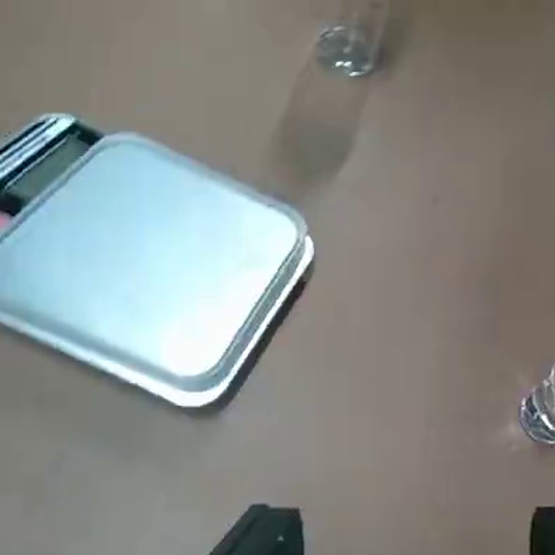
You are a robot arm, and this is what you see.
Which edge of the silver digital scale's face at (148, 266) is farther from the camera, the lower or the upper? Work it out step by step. Normal (right, down, forward): (0.03, -0.50, -0.87)
Result: Upper
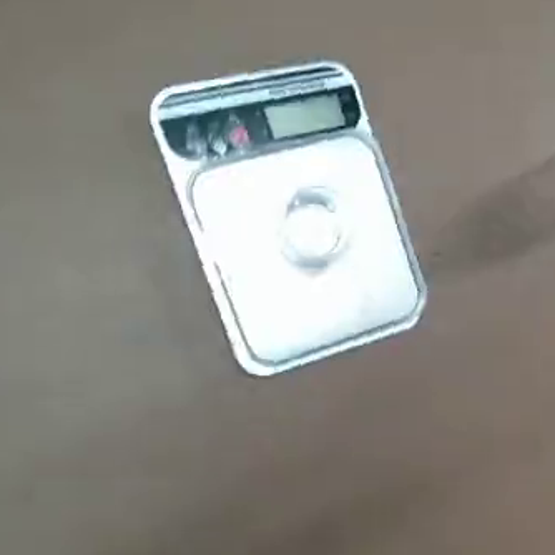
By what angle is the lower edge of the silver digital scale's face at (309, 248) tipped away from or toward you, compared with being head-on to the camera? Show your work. Normal (right, down, forward): (0.07, -0.06, -1.00)
Result: Toward by 6°
